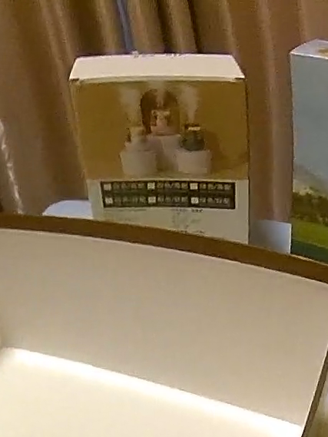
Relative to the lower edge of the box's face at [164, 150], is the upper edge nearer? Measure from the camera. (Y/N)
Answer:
Y
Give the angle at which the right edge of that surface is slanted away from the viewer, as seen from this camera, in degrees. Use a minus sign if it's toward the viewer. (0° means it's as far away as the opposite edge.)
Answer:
0
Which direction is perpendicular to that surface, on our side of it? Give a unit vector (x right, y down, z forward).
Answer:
x=-0.01, y=0.42, z=-0.91
